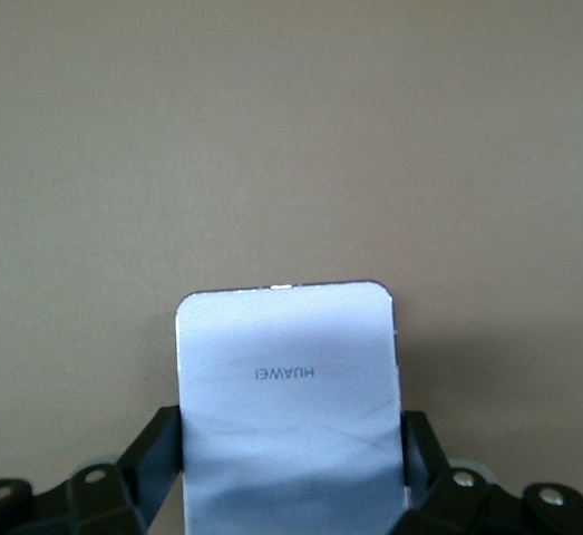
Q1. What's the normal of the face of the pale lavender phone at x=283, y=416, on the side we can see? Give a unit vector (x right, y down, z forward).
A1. [-0.08, -0.12, -0.99]

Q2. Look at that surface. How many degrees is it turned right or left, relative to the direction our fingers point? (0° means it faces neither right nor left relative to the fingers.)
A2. 0°

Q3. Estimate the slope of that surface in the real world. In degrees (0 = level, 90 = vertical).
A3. 3°

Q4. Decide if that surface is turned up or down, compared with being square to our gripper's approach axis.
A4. up

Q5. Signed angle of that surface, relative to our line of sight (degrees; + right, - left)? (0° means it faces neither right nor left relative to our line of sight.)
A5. -5

